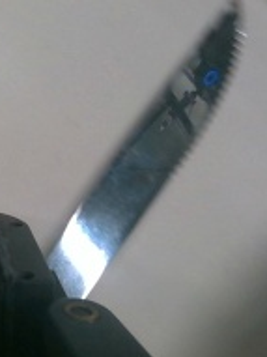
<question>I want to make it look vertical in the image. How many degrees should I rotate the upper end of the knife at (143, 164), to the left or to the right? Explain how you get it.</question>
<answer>Ends: upper (253, 6); lower (58, 286)
Result: Turn it 35 degrees to the left</answer>
